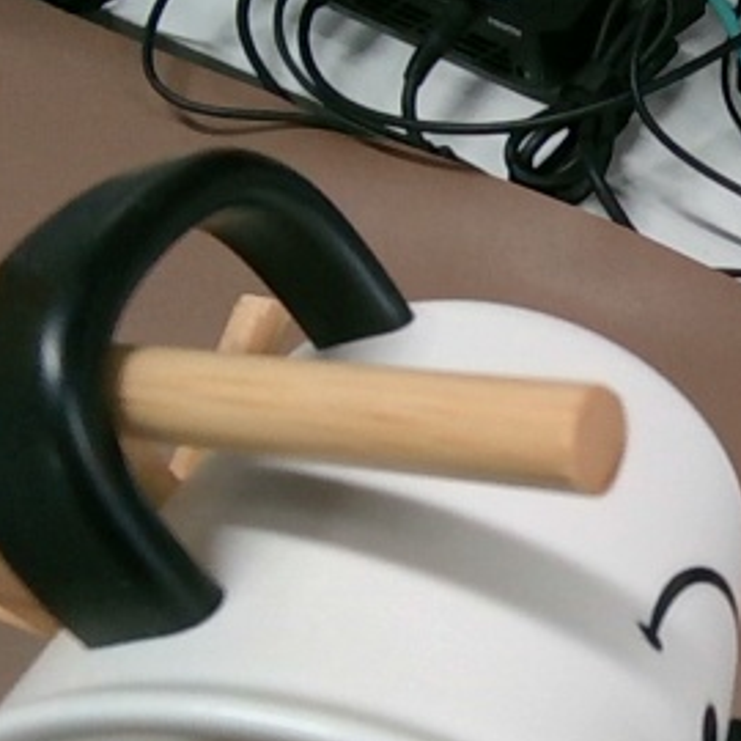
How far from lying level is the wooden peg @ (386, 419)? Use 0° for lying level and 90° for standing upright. 18 degrees
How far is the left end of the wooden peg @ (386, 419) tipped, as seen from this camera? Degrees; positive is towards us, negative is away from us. -38
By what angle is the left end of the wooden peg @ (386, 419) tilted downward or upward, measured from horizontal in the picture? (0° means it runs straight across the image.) up by 6 degrees
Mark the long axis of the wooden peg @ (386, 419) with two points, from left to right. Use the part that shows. (111, 389) and (624, 445)
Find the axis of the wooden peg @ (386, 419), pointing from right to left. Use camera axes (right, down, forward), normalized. x=-0.79, y=-0.07, z=0.60
